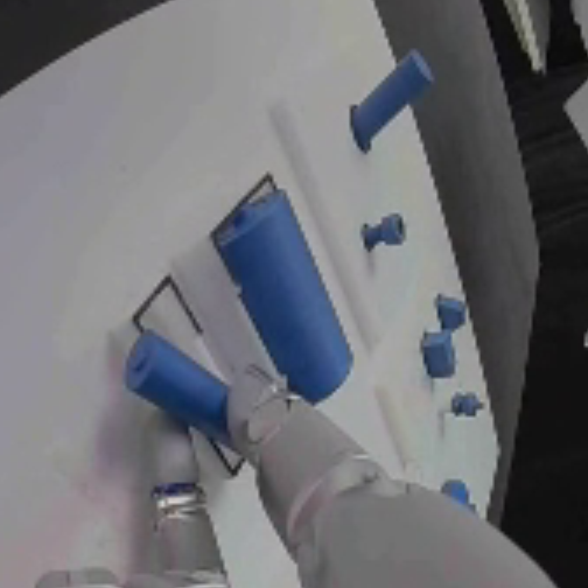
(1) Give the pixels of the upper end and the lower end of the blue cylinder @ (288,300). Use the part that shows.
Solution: (242,208) and (331,392)
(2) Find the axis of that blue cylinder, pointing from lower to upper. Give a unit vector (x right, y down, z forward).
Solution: (-0.49, -0.83, -0.28)
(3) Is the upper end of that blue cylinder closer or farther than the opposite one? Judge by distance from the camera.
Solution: Closer
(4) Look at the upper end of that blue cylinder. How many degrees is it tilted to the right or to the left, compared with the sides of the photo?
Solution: 26 deg left
